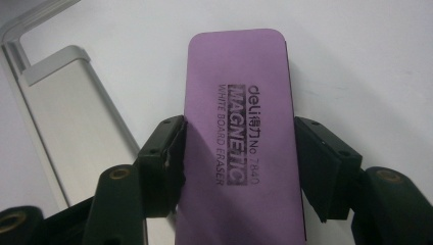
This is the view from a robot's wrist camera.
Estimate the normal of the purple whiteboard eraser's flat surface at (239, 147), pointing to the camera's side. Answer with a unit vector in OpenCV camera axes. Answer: (-0.10, -0.29, -0.95)
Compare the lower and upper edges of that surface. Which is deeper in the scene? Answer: Upper
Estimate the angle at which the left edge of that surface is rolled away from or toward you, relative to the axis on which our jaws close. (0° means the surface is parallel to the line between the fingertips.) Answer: Away by 6 degrees
